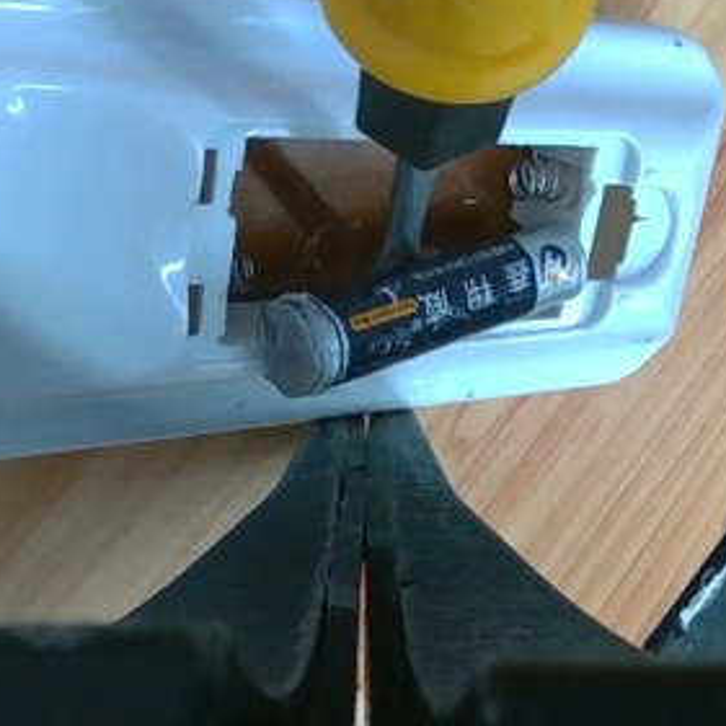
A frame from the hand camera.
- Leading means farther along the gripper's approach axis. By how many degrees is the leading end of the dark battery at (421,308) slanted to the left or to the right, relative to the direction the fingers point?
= To the right by 59 degrees
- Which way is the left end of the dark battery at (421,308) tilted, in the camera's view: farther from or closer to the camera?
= Closer to the camera
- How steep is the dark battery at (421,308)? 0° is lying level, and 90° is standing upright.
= 1 degree
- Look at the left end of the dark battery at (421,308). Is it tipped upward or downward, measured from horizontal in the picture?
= Downward
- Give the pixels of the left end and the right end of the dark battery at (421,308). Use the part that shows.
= (261,364) and (583,252)
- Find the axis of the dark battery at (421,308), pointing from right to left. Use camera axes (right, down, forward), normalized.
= x=-0.85, y=0.31, z=-0.44
